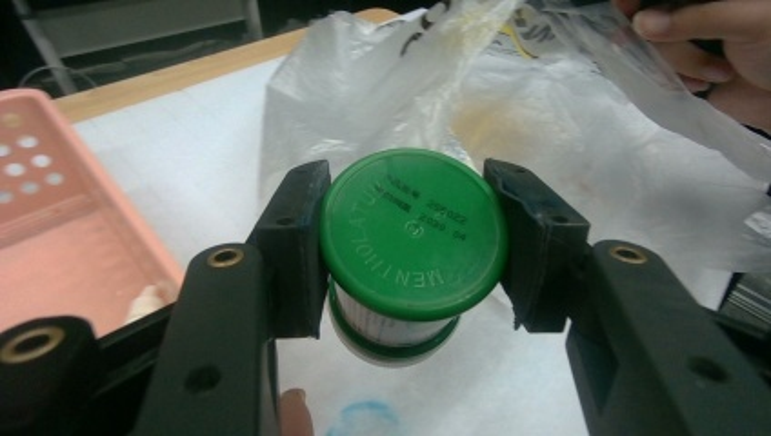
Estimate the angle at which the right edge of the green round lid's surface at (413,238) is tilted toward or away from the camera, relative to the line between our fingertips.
2° away
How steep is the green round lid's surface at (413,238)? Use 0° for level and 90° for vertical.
16°
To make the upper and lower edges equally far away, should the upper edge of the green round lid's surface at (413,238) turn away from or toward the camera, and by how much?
Turn it 25° toward the camera
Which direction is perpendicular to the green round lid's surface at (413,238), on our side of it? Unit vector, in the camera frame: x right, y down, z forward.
[0.03, -0.46, -0.89]
